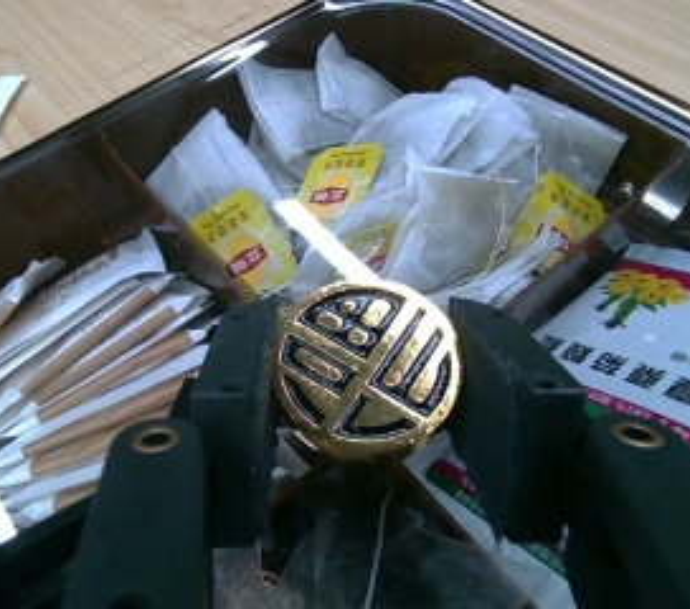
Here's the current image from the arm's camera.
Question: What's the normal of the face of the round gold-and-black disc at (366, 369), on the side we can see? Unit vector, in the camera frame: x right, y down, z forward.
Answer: (0.06, -0.46, -0.89)

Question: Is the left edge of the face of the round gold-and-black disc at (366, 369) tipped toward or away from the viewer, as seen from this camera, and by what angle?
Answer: 6° toward

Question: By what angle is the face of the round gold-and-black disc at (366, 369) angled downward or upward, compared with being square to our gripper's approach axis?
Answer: 45° up

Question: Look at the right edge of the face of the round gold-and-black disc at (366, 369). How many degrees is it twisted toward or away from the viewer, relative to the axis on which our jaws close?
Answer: 0°

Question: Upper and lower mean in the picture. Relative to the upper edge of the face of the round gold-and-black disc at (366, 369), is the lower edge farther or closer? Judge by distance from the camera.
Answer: closer

